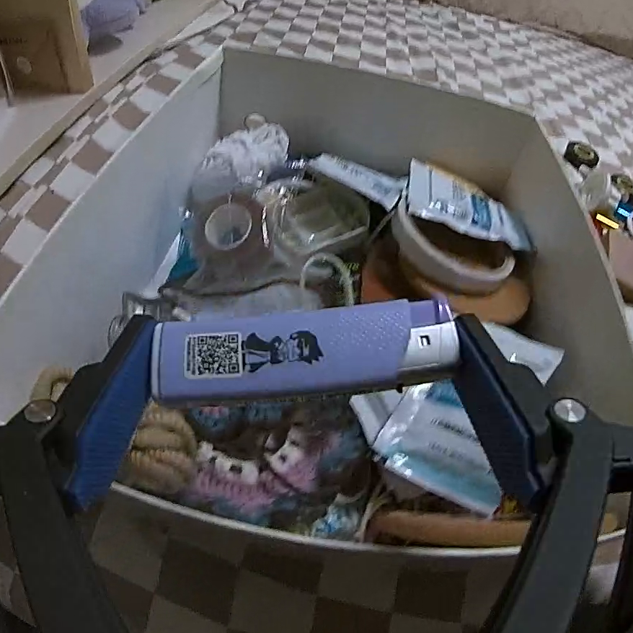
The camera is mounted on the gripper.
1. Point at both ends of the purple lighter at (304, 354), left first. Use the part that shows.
(149, 364) and (456, 332)
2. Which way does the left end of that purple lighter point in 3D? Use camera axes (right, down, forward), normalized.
x=-0.99, y=0.10, z=-0.11
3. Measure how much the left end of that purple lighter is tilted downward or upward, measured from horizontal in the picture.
6 degrees down.
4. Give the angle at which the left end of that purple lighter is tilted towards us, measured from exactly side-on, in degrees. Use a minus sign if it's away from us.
5
